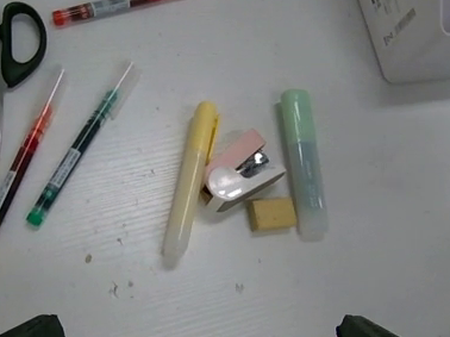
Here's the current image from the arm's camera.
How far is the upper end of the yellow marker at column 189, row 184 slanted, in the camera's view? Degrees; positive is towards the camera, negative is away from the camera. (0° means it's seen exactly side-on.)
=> -24
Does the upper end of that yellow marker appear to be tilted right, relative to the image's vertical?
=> Yes
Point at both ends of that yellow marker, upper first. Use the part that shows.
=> column 209, row 102 and column 171, row 262
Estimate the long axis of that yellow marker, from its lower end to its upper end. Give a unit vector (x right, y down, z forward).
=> x=0.20, y=-0.88, z=0.44
